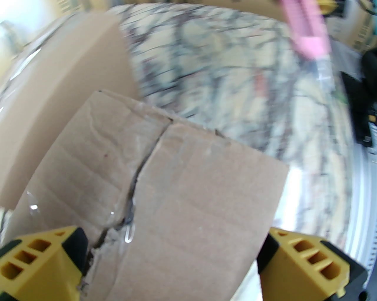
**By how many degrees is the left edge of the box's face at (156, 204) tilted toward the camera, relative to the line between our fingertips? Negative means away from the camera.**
-9

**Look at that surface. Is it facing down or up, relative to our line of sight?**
up

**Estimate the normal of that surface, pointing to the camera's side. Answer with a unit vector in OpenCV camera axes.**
x=-0.03, y=-0.41, z=-0.91

